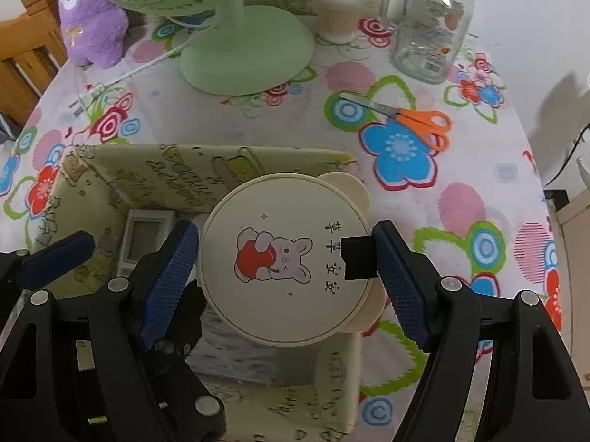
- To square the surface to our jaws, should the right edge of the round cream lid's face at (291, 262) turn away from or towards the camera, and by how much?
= Turn it away from the camera by 6 degrees
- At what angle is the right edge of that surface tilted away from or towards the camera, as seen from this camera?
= Towards by 5 degrees
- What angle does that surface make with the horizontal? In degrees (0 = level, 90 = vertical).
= 12 degrees
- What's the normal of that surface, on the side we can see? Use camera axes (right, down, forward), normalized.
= [-0.07, -0.13, -0.99]
